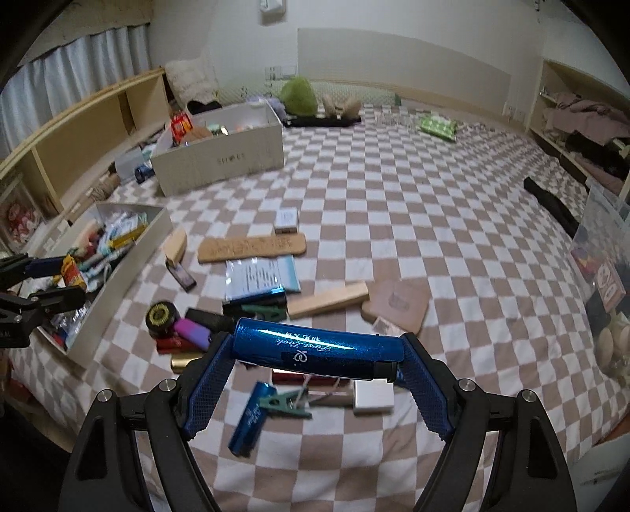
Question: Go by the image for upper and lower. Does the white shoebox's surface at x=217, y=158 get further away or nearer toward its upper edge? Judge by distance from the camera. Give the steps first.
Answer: Normal (right, down, forward): [0.30, 0.72, -0.63]
Result: nearer

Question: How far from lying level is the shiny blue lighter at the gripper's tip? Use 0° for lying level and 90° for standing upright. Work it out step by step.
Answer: Ends: right x=402, y=361; left x=233, y=335
Axis, left to right (right, down, forward): [0.99, 0.15, -0.06]
Up: [-0.02, -0.69, -0.72]
Result: 5°

